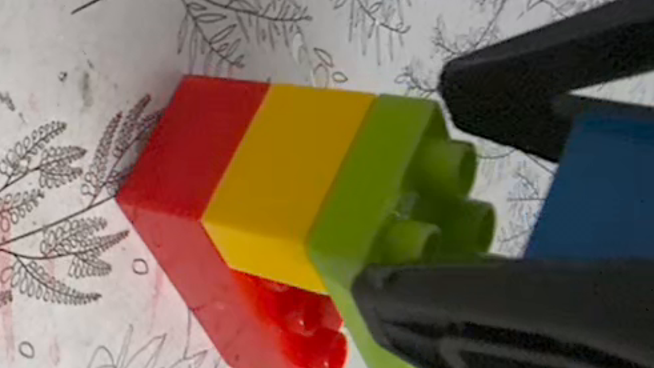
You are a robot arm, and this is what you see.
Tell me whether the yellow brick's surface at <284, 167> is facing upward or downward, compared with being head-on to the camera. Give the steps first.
Normal (right, down, forward): (-0.24, -0.53, -0.81)
Result: Upward
